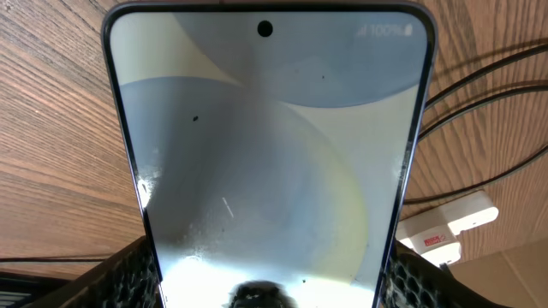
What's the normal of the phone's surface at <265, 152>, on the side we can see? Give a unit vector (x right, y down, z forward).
x=-0.05, y=0.38, z=-0.92
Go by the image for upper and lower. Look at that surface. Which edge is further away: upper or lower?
The lower edge.
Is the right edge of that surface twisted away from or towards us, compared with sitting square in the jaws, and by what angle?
Towards us by 3 degrees.
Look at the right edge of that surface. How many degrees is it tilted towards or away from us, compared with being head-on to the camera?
Towards us by 5 degrees.
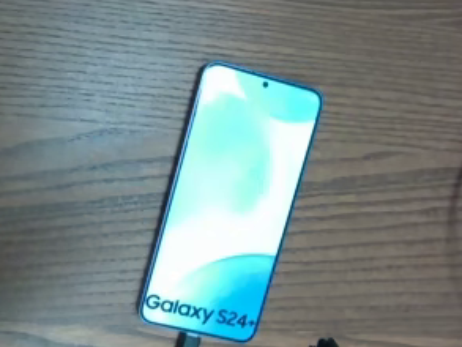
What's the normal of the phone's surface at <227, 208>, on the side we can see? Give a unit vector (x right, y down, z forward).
x=0.37, y=0.08, z=-0.93
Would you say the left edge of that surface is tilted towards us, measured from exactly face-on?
Yes.
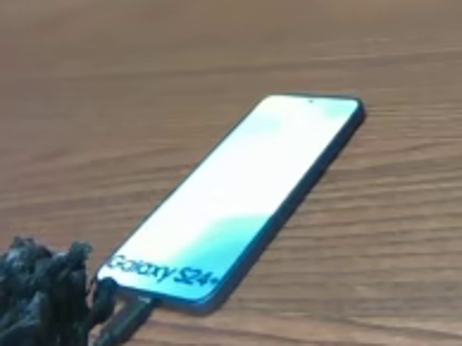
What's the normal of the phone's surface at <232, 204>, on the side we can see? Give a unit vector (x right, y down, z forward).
x=-0.35, y=-0.77, z=-0.53
